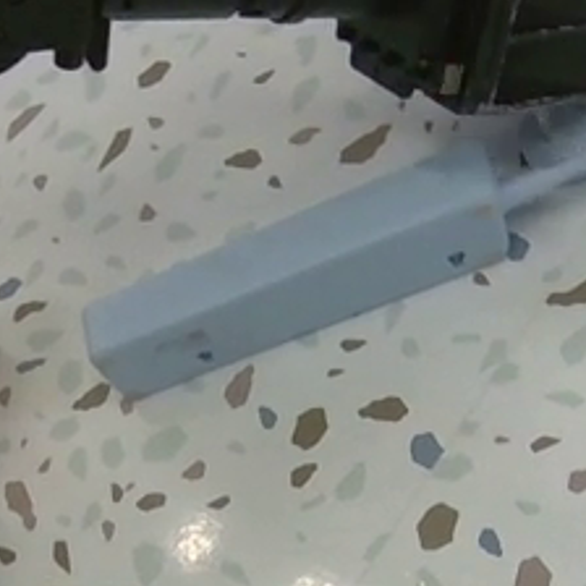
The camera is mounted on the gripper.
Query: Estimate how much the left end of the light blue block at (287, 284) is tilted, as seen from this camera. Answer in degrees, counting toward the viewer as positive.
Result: -10
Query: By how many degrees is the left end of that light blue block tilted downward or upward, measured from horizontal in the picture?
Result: Down by 22 degrees.
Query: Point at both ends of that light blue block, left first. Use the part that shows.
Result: (94, 364) and (501, 197)
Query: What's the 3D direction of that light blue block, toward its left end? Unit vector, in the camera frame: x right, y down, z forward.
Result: (-0.92, 0.34, 0.17)
